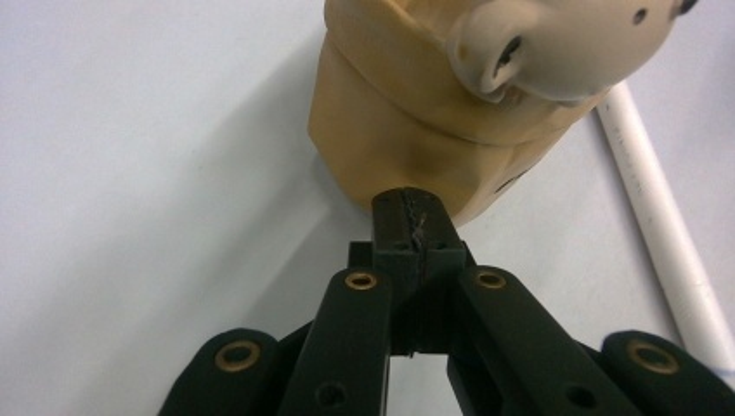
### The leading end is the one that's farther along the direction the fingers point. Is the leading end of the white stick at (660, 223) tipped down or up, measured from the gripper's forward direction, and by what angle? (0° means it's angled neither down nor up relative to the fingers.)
up by 52 degrees

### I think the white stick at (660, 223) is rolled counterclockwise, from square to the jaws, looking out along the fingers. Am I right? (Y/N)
Y

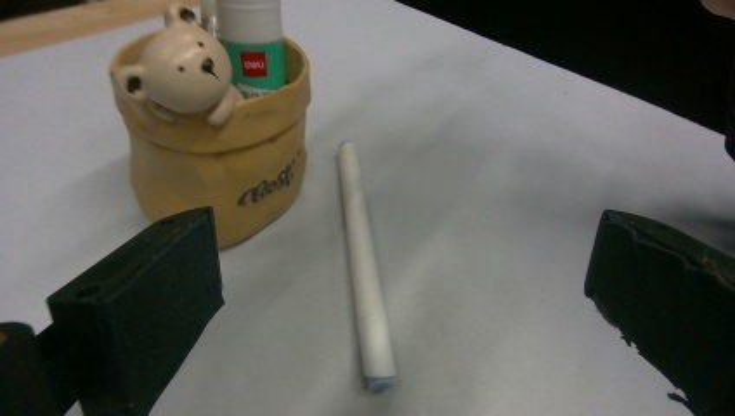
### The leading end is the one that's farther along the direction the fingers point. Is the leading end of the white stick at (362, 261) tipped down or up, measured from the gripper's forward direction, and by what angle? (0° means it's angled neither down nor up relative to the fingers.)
up by 31 degrees

